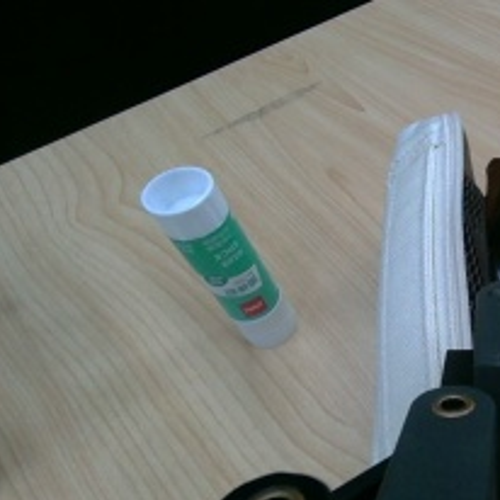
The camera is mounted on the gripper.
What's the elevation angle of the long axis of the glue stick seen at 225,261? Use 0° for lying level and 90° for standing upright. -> 88°
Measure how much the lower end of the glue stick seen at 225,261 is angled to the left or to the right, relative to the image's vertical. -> 36° to the right
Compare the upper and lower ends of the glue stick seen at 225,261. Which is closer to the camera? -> The upper end
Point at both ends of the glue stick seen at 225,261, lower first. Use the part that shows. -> 283,341 and 161,172
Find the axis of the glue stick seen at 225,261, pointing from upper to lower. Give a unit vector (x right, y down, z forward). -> x=0.38, y=0.65, z=0.66
